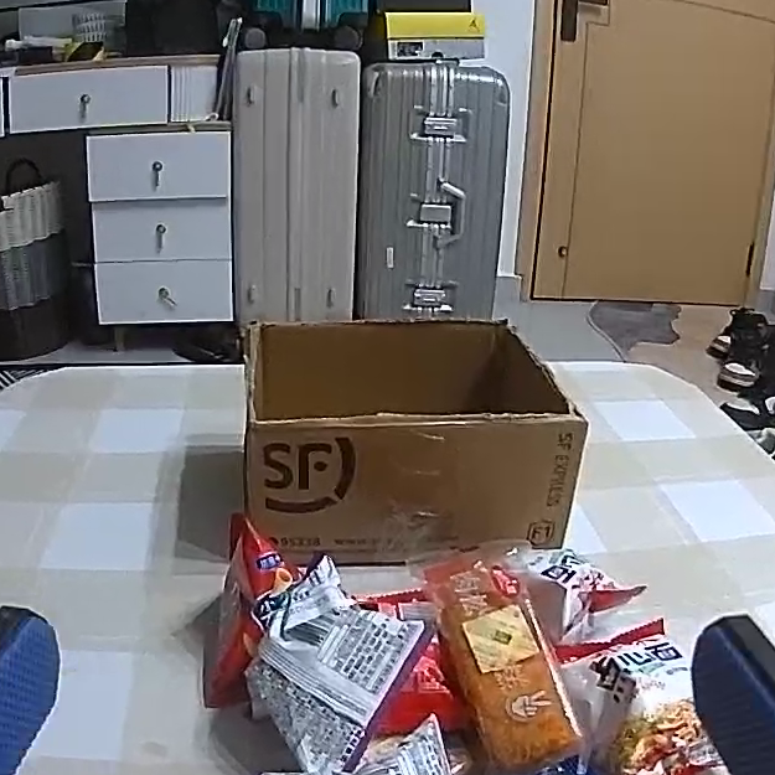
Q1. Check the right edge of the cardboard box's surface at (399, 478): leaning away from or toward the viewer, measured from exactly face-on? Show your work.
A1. Normal (right, down, forward): (0.14, 0.34, -0.93)
Result: Away

